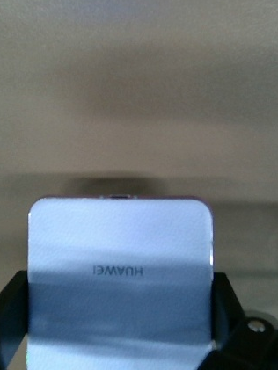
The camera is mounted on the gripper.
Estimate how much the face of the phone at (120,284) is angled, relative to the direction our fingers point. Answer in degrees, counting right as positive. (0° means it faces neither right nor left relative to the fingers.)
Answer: -3
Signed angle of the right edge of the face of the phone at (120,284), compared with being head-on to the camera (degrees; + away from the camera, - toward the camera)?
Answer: -7
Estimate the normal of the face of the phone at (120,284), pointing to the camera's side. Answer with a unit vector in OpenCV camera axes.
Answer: [-0.07, -0.01, -1.00]
